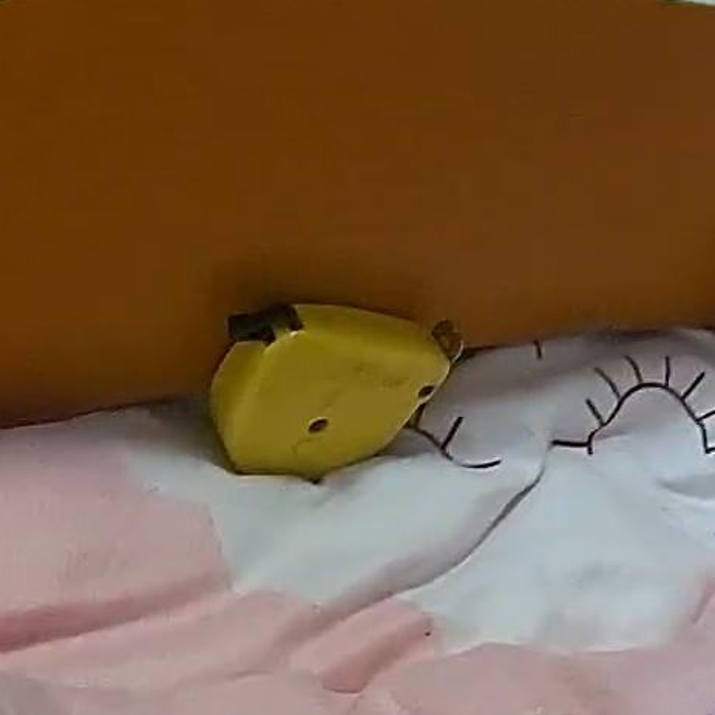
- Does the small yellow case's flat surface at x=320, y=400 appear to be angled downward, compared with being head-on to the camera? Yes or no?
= yes
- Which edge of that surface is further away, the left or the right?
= the right edge
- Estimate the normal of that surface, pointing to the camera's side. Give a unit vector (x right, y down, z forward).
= x=0.40, y=0.54, z=-0.75
